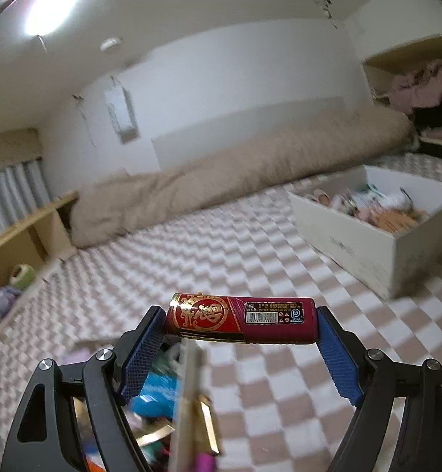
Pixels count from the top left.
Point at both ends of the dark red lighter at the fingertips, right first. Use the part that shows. (319, 324) and (166, 312)
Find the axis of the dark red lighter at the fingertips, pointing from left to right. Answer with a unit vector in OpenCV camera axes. (0.98, 0.04, -0.18)
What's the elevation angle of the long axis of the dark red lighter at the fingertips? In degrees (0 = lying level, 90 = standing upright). 16 degrees.
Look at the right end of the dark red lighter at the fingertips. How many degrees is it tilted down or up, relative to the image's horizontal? 4 degrees down.
